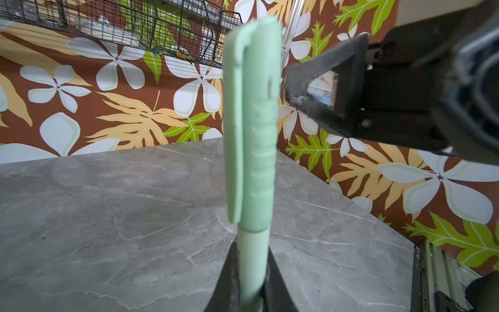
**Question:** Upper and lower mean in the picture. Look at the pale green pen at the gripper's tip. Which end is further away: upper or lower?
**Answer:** lower

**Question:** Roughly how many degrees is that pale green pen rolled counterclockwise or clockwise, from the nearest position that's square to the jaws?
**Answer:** counterclockwise by 2°

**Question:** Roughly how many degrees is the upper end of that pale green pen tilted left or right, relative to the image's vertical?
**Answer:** left by 1°

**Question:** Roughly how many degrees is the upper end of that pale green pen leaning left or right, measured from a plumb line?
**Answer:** left by 19°

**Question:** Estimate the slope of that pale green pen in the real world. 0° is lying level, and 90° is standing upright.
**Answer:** 70°

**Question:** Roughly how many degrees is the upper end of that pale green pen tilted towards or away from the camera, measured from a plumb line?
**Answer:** away by 5°

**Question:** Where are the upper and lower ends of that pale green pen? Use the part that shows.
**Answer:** <248, 17> and <255, 306>

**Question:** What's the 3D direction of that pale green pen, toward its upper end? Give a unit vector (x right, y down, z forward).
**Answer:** (-0.03, -0.95, -0.32)

